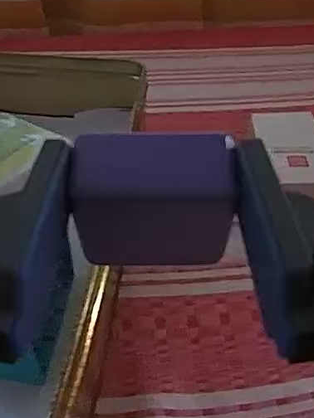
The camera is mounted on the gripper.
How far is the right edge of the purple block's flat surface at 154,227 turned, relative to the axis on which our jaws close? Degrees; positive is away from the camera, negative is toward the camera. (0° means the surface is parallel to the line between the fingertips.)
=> -1
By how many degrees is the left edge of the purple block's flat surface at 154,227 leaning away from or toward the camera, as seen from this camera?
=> 1° away
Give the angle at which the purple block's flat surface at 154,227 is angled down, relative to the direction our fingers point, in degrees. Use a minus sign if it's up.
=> 18
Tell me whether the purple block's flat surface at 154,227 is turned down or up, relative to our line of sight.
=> down
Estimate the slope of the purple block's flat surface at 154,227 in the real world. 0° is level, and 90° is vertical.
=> 76°
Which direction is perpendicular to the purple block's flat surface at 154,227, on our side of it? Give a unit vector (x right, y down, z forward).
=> x=0.00, y=0.81, z=-0.58
